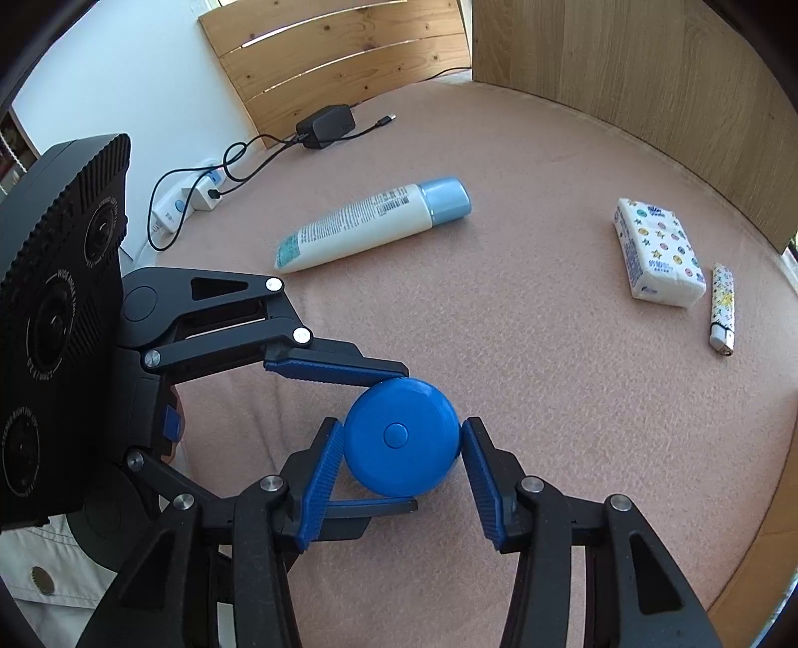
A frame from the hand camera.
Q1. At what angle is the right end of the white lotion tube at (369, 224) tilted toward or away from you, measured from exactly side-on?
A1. 4° toward

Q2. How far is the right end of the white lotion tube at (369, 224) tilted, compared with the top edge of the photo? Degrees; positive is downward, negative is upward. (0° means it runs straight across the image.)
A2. -21

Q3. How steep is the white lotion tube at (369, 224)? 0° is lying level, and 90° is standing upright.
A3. 2°

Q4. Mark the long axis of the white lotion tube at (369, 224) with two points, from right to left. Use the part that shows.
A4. (467, 192) and (274, 265)

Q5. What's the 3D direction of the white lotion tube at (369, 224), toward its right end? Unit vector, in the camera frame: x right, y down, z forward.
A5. (0.94, -0.33, -0.09)

